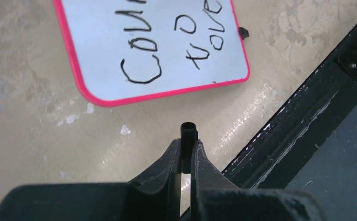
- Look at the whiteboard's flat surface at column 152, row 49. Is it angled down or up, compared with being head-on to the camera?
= up
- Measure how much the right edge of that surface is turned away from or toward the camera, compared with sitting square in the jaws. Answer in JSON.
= {"direction": "away", "degrees": 41}
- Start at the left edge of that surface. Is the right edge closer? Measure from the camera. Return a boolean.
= false
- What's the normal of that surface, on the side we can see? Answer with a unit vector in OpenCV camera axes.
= (0.59, -0.16, -0.79)
